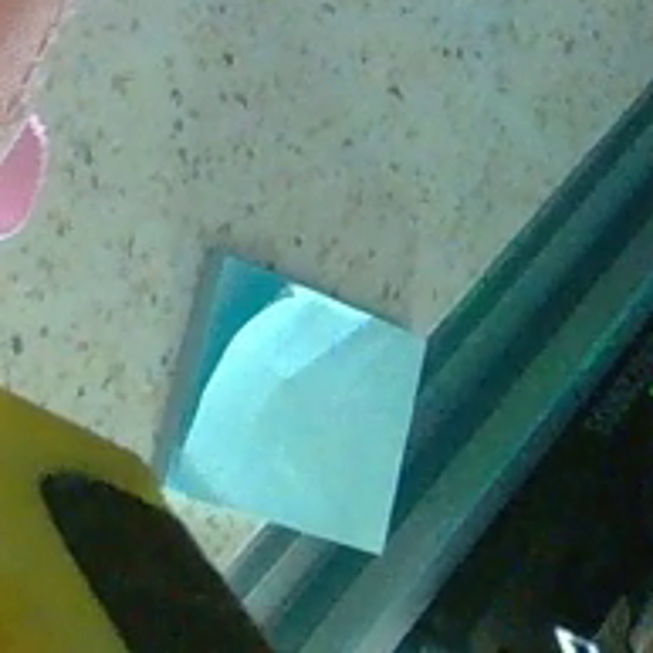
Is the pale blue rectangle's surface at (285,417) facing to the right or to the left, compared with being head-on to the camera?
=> To the right.
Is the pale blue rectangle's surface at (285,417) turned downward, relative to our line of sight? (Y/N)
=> Y
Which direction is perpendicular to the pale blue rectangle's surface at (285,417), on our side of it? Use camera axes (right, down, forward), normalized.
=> (0.81, 0.22, -0.55)
